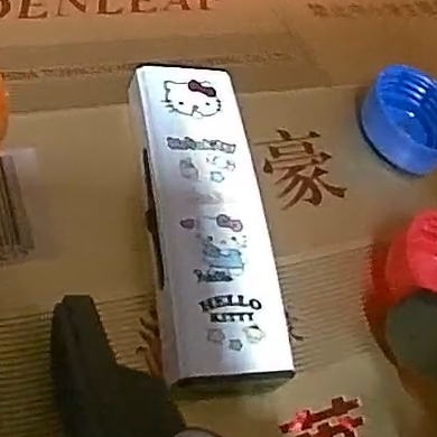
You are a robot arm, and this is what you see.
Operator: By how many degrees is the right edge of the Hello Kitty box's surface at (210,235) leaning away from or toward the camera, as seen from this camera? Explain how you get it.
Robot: Normal (right, down, forward): (0.35, -0.50, -0.79)
Result: 23° away from the camera
